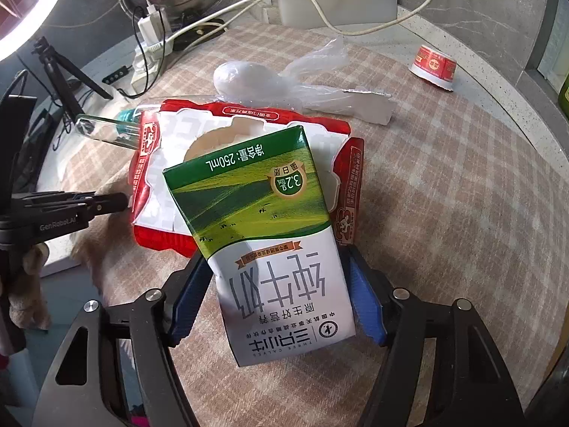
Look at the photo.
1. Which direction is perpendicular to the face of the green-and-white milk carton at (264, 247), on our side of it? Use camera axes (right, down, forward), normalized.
[0.12, 0.07, -0.99]
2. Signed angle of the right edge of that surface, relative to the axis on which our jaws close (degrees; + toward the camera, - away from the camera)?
-5
